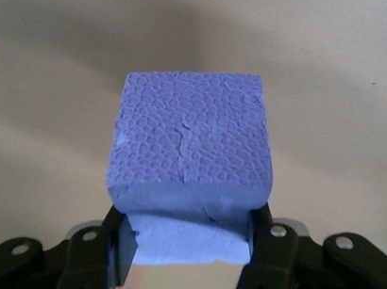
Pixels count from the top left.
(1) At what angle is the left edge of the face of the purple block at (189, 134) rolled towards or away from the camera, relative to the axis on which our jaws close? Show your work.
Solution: Normal (right, down, forward): [-0.04, -0.61, -0.79]
Line between the fingertips: [1.00, -0.01, -0.06]
Result: 1 deg towards.
